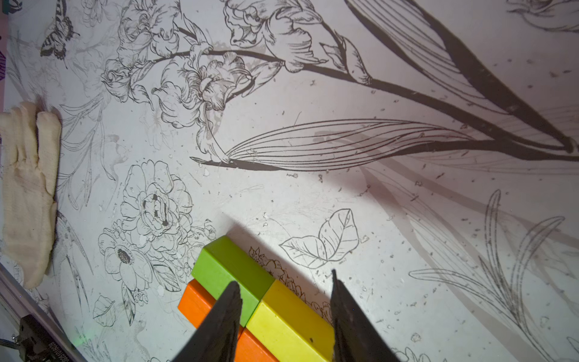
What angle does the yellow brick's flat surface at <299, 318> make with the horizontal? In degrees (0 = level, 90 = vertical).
87°.

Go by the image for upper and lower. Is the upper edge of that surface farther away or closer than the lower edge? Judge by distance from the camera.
Farther away.

